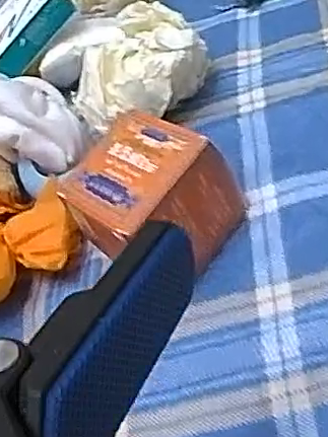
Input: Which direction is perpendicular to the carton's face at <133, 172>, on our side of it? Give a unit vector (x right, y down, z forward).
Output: [-0.40, -0.59, -0.70]
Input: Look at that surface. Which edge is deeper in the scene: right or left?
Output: left
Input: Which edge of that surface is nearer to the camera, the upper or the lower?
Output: lower
